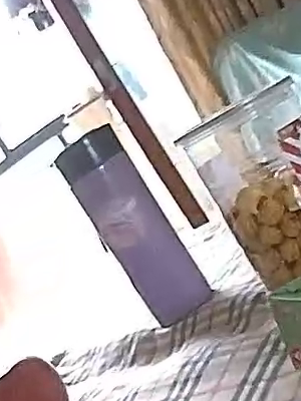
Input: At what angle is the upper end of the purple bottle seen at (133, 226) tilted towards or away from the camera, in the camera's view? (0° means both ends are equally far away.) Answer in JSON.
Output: {"direction": "towards", "degrees": 4}
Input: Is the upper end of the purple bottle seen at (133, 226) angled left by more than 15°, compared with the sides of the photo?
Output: yes
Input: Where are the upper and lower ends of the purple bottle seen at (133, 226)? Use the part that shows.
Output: (79, 138) and (190, 313)
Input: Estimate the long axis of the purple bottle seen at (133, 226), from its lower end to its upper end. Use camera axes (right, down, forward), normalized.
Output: [-0.54, -0.84, -0.05]
